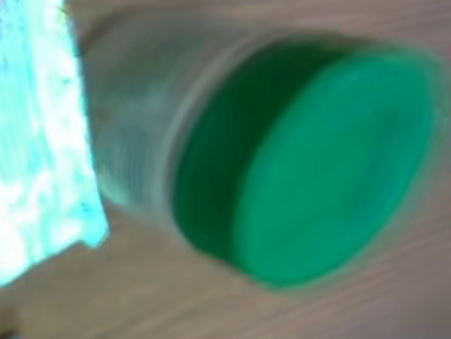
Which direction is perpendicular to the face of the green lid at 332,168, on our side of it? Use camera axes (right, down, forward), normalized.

x=0.72, y=0.34, z=-0.60

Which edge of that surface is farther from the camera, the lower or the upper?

Lower.

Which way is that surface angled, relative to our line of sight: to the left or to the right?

Right.

